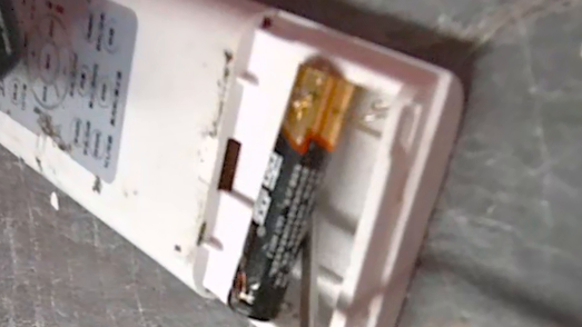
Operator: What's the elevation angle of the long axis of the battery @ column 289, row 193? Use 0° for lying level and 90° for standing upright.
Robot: 0°
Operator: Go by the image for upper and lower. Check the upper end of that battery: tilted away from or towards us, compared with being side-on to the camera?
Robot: towards
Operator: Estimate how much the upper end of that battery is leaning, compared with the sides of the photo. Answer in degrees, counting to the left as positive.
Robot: -18
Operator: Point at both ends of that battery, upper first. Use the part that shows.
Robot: column 331, row 64 and column 249, row 317
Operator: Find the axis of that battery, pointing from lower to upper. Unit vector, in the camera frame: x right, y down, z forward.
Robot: x=0.31, y=-0.90, z=-0.29
